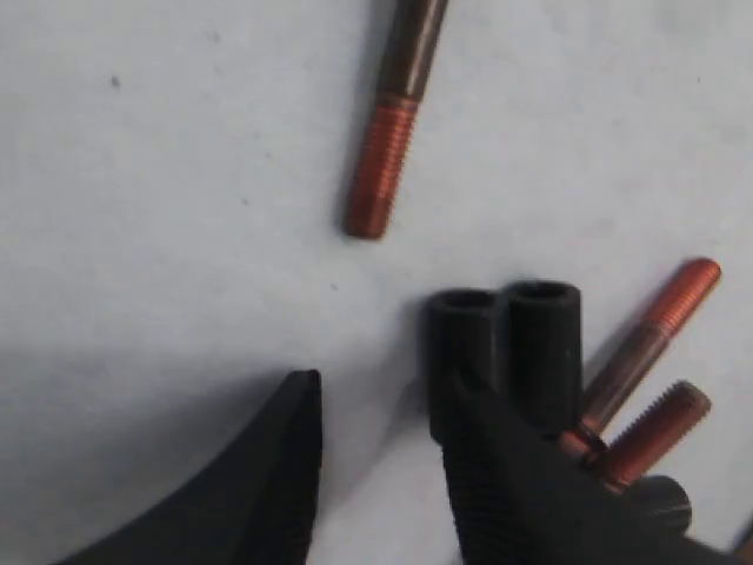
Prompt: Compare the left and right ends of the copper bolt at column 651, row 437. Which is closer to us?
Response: right

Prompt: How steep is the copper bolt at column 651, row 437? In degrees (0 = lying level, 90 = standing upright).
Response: 26°

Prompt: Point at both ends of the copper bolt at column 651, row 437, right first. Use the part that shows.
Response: column 699, row 390 and column 605, row 484

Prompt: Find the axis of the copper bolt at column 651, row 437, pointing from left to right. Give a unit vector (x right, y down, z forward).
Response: [0.45, -0.76, -0.47]

